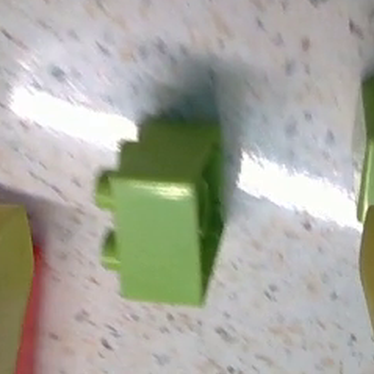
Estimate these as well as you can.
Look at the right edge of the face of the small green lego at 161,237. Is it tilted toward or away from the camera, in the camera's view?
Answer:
Toward the camera.
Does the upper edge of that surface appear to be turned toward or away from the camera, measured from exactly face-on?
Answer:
Toward the camera.
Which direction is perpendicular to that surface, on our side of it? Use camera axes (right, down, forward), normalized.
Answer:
x=-0.22, y=0.50, z=-0.84
